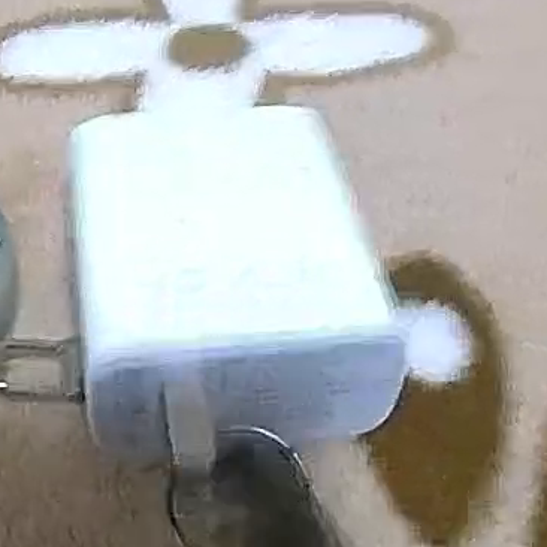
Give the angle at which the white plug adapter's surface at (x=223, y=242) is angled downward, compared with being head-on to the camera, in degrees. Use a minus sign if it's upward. -42
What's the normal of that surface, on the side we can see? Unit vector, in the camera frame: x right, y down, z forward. (0.07, -0.64, -0.76)
